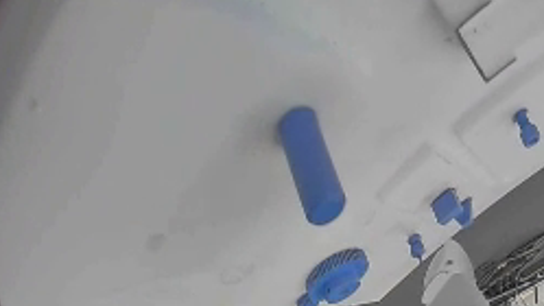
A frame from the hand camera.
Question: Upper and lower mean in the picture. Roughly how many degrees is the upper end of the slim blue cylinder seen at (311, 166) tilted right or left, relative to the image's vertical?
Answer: Left by 19 deg.

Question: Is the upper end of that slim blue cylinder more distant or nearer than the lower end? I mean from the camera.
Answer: More distant.

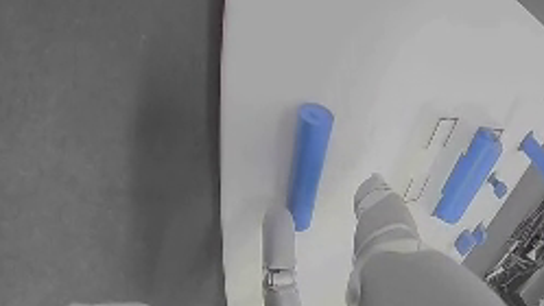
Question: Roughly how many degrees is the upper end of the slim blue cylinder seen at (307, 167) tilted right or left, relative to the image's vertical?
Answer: Right by 10 deg.

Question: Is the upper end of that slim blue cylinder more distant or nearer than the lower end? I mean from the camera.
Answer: Nearer.

